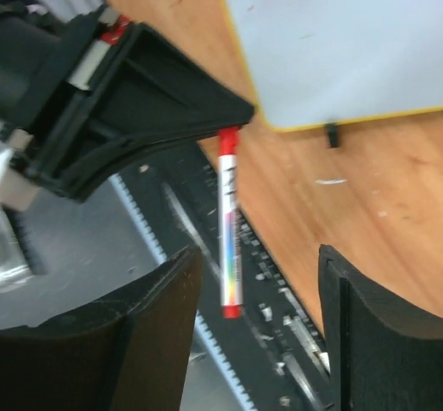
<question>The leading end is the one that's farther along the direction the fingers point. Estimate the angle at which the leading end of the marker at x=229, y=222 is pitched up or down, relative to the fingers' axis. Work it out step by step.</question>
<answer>Ends: upper x=226, y=128; lower x=232, y=318
Axis, lower to upper (right, down, forward): (-0.03, -0.99, 0.11)
Fingers: (0.10, -0.77, 0.64)
Result: up by 34°</answer>
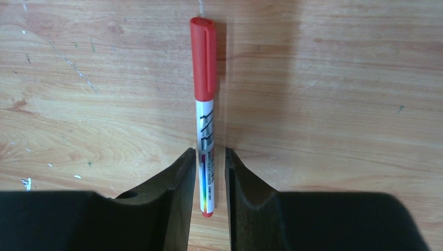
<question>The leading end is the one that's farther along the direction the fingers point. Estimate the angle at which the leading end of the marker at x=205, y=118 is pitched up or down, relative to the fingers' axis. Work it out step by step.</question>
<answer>Ends: upper x=203, y=17; lower x=206, y=217
Axis, lower to upper (right, down, forward): (0.02, -0.87, -0.49)
Fingers: (0.00, -0.77, 0.64)
Result: up by 69°</answer>
